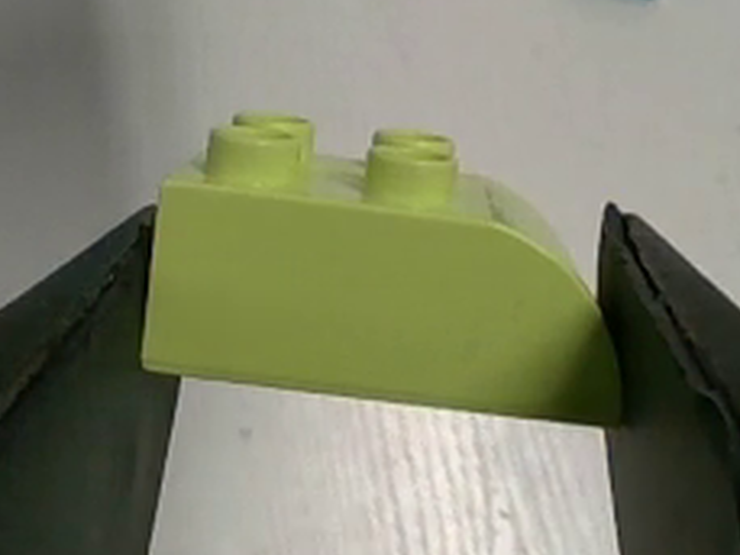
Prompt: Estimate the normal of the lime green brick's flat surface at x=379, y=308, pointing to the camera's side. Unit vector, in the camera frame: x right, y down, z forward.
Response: (-0.04, 0.23, -0.97)

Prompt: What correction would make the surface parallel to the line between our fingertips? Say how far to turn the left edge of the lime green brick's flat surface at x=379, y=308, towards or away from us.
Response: Turn it 1° away from us

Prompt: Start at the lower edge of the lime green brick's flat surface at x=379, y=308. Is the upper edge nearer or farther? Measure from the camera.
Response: Nearer

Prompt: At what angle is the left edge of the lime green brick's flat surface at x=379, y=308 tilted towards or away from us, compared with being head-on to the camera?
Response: 2° away

